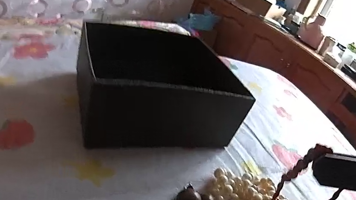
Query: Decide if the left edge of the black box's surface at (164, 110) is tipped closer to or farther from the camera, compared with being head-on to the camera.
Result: closer
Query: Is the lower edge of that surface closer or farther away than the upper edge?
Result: farther away
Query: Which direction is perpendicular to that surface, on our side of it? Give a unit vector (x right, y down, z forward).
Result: (0.32, 0.58, -0.75)
